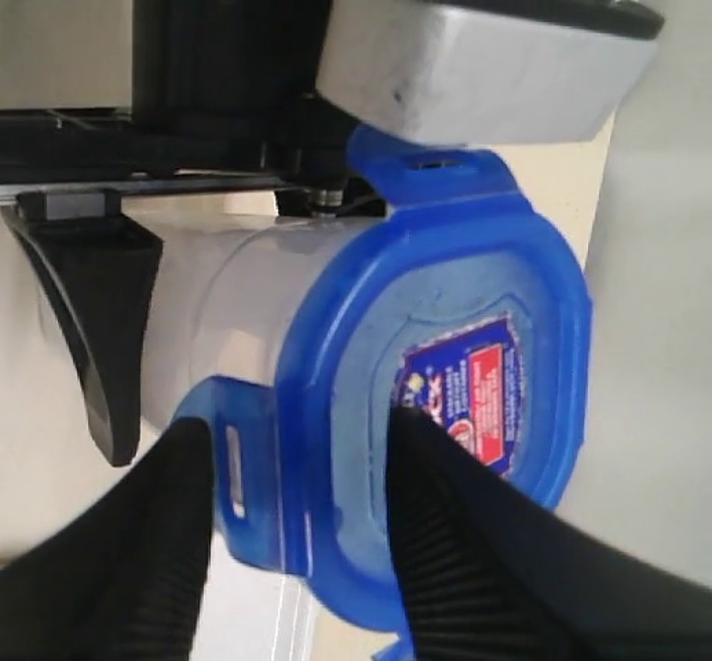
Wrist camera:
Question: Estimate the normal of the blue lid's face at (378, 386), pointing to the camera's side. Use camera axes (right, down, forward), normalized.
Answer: x=0.69, y=0.17, z=-0.70

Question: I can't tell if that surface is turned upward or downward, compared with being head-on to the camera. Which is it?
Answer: Down.

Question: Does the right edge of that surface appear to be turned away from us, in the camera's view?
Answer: Yes.

